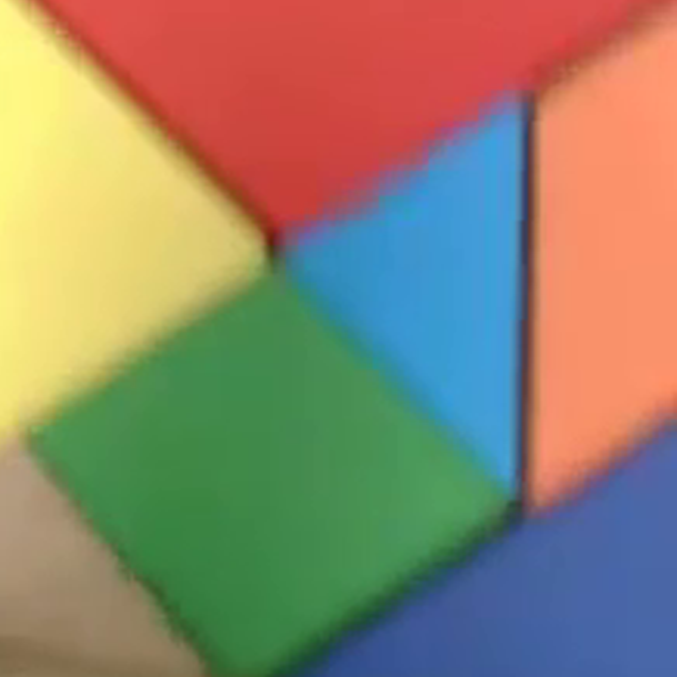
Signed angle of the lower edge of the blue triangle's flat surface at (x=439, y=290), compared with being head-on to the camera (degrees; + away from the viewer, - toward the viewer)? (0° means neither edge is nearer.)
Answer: -22
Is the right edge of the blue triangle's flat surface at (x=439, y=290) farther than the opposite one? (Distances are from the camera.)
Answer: yes
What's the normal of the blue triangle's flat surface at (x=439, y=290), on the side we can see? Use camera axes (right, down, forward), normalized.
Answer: x=0.29, y=-0.33, z=-0.90
